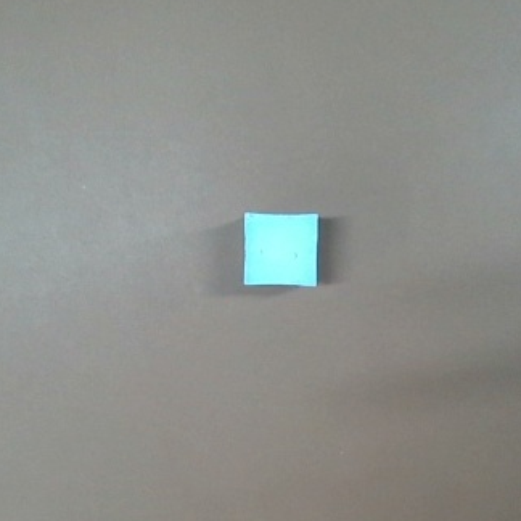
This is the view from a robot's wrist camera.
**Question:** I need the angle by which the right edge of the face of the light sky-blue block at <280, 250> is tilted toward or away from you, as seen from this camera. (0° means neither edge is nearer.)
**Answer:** Toward by 6°.

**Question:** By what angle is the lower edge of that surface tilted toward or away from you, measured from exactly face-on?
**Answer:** Toward by 1°.

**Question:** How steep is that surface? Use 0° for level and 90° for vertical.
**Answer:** 5°.

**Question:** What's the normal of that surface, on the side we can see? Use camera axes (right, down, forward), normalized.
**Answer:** [-0.14, 0.00, -0.99]

